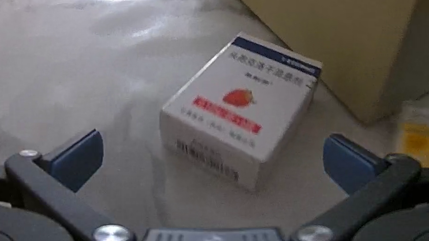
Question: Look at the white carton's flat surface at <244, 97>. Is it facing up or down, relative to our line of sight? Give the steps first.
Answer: Normal (right, down, forward): (0.04, -0.66, -0.75)
Result: Up.

